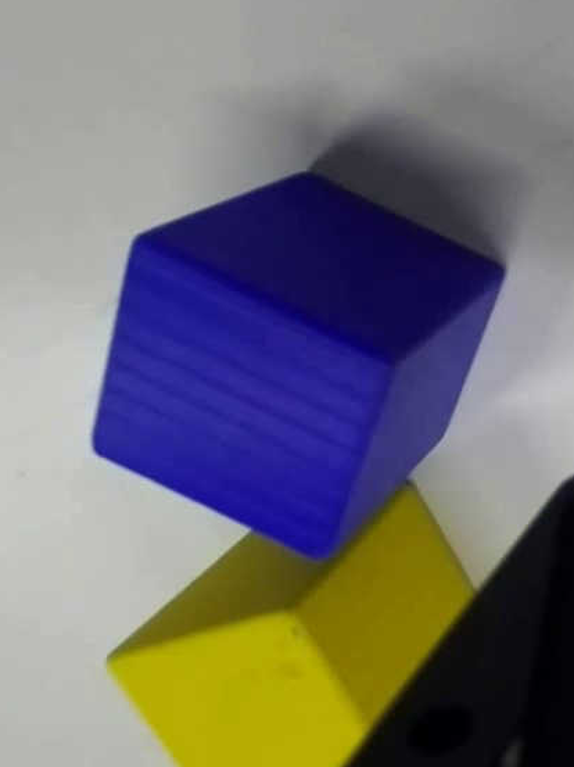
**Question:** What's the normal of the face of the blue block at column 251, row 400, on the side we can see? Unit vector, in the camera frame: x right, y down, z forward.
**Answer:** [-0.54, 0.40, -0.74]

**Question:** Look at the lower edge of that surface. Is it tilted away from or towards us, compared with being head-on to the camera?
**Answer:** Away from us

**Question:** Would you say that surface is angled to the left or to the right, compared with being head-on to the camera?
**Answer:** To the left

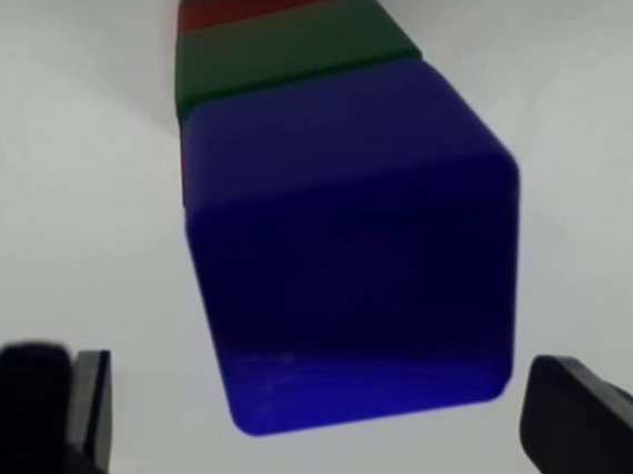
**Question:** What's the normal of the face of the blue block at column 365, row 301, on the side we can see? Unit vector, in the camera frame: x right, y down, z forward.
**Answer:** [0.15, 0.48, -0.86]

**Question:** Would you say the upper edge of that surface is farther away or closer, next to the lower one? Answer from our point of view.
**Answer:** Closer

